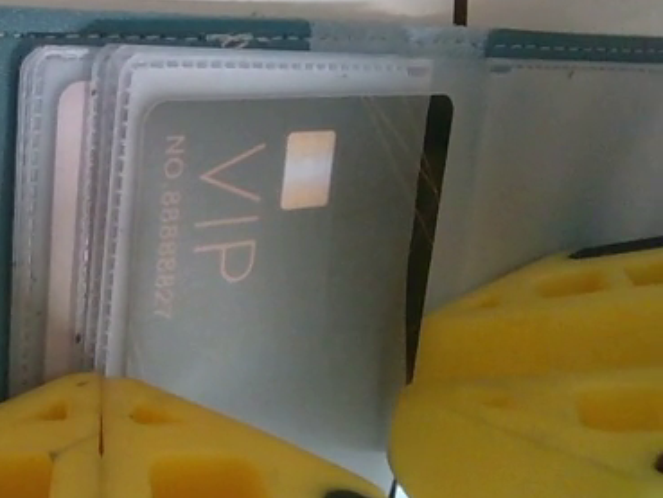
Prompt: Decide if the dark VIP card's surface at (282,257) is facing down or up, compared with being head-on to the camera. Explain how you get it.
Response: Normal (right, down, forward): x=0.70, y=0.31, z=-0.64
Result: Down.

